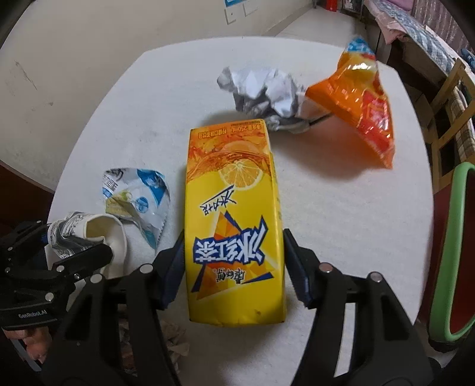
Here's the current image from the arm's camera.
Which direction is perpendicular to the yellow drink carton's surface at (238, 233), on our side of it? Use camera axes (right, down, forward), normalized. (-0.18, -0.29, -0.94)
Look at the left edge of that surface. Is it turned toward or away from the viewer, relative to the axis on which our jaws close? Away.
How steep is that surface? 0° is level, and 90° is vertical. 1°.
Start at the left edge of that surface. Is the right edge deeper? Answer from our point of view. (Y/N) N
